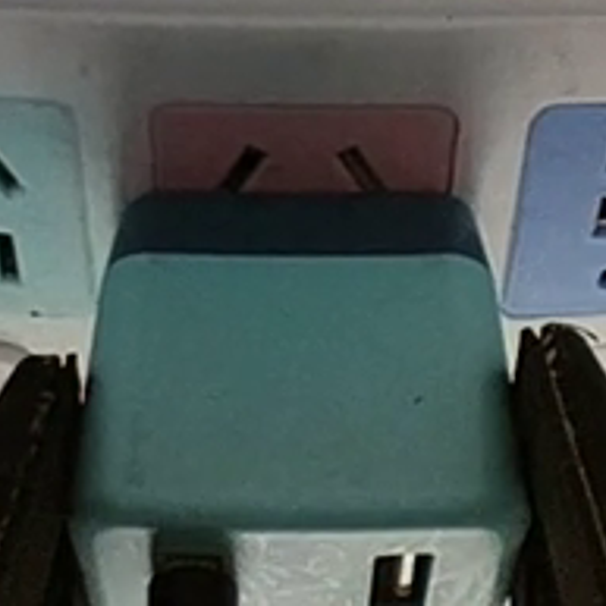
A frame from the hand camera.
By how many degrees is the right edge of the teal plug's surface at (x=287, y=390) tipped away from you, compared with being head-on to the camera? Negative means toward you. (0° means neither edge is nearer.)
1

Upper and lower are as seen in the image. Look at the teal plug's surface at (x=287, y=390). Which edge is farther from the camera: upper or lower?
upper

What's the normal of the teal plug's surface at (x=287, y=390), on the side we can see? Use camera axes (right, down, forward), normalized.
x=0.02, y=-0.62, z=-0.79

